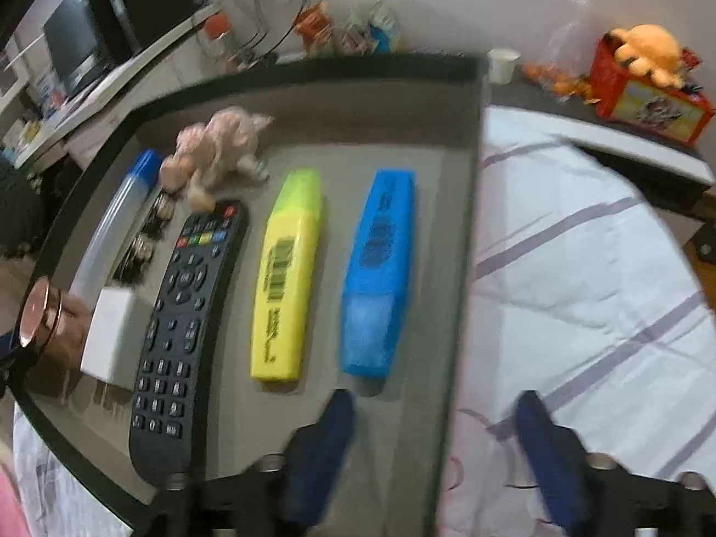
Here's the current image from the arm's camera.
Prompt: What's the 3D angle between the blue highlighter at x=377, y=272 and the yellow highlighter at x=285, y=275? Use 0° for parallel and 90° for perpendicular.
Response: 8°.

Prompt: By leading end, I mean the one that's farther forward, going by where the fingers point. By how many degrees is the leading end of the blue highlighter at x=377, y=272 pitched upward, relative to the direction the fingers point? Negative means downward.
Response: 51

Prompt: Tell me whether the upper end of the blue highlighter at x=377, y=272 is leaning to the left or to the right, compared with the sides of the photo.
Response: Right.

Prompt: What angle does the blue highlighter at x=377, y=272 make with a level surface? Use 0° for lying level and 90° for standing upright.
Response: 2°.

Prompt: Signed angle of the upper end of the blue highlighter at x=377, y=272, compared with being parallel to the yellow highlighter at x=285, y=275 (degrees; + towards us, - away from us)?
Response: -6

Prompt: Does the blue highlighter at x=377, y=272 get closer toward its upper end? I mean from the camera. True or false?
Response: False.

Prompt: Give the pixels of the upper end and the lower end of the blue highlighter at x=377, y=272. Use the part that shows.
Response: x=394, y=168 and x=364, y=378

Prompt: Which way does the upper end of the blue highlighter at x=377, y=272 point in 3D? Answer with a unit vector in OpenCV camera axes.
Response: x=0.15, y=-0.85, z=0.51

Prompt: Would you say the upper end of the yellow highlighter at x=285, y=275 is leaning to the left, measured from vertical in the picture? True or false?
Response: False.

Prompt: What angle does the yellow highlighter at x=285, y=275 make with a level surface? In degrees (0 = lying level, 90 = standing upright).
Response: 5°.

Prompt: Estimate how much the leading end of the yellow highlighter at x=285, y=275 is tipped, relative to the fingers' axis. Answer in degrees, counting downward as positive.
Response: -58

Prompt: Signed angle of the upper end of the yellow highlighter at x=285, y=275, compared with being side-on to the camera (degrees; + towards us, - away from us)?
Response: -24

